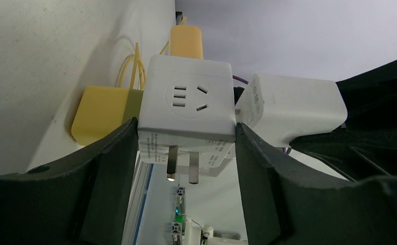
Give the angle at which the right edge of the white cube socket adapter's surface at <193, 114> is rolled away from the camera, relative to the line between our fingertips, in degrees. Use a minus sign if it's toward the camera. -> 7
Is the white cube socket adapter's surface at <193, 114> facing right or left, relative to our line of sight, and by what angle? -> 7 deg right.
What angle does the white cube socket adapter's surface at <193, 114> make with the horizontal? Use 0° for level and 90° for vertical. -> 83 deg.
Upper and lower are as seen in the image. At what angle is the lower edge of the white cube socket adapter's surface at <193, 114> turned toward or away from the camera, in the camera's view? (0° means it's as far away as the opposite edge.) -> 30 deg toward the camera.
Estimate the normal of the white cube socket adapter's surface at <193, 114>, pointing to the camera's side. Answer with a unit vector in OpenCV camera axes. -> [0.12, -0.47, -0.88]
